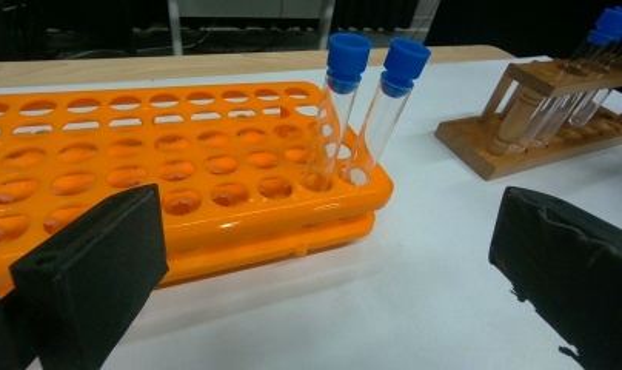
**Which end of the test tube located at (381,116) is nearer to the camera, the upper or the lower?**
the upper end

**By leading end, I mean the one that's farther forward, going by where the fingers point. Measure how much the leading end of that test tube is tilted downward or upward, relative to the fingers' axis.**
downward by 59°

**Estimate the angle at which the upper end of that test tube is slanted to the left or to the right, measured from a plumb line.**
to the right by 3°

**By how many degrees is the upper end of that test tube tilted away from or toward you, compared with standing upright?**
toward me by 4°

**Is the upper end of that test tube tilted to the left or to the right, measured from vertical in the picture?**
to the right

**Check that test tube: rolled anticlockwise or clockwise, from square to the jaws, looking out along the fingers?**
clockwise

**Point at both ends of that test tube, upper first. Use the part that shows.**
(414,41) and (352,184)

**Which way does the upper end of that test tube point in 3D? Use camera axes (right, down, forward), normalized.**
(0.19, -0.66, -0.73)

